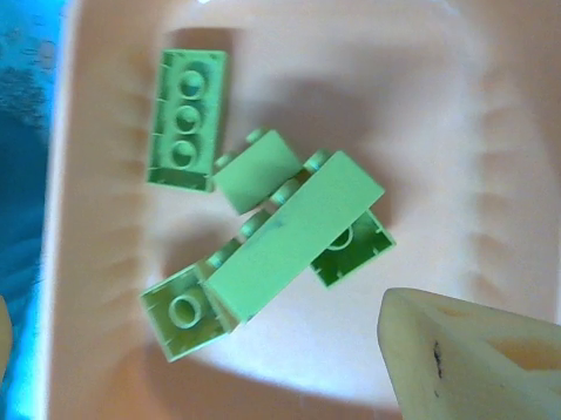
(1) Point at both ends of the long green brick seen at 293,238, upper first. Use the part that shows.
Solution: 360,167 and 225,308
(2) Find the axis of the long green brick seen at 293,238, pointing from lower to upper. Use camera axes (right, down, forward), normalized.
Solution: [0.68, -0.72, -0.16]
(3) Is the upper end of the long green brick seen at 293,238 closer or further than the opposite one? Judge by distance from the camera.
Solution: Closer.
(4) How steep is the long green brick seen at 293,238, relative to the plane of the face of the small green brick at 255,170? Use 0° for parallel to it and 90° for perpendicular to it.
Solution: 1°.
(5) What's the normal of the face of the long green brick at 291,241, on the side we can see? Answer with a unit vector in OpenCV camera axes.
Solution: [-0.11, 0.11, -0.99]
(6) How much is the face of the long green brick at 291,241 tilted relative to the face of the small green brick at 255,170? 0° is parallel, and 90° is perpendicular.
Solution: 3°.
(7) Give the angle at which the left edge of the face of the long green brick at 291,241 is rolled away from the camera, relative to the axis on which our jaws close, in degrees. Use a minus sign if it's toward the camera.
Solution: 18
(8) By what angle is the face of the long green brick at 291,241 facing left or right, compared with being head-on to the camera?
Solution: Left by 5°.
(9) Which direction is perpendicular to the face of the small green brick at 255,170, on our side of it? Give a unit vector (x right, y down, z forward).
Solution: [-0.15, 0.09, -0.98]
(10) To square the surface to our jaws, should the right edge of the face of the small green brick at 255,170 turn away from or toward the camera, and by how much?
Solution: Turn it away from the camera by 20°.
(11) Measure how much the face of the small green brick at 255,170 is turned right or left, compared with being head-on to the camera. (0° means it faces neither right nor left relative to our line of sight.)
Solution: Left by 12°.
